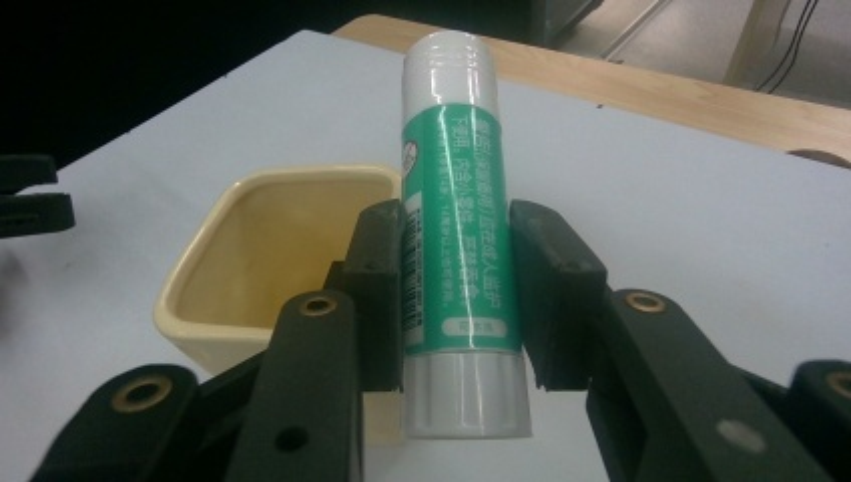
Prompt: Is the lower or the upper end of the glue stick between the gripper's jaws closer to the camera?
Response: the lower end

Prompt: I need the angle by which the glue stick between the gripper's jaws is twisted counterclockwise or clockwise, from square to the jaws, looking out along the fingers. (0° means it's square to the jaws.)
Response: counterclockwise by 2 degrees

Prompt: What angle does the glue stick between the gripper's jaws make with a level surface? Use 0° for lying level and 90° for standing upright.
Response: 18 degrees

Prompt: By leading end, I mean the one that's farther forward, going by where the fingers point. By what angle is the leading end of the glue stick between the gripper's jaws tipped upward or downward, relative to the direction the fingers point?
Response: upward by 50 degrees

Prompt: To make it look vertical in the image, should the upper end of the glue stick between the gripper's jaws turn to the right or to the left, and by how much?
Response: turn it to the right by 3 degrees

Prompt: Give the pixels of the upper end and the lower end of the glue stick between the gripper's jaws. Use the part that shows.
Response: <444, 32> and <465, 437>

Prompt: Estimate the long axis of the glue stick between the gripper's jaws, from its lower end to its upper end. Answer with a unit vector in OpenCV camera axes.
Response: [-0.02, -0.92, 0.40]

